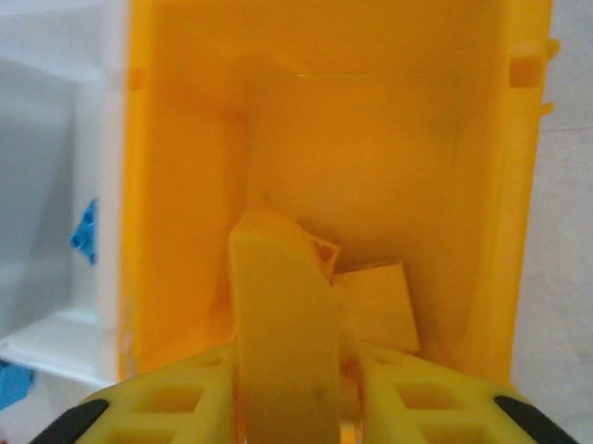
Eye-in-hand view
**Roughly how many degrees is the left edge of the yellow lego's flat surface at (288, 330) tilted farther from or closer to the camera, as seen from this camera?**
5 degrees farther from the camera

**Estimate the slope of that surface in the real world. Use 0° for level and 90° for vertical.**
13 degrees

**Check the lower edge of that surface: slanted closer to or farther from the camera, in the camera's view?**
farther from the camera

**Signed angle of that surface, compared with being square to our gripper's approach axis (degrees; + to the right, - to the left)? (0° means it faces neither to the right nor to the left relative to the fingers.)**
-3

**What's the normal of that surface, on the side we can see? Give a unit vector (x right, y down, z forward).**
[-0.05, 0.17, -0.98]

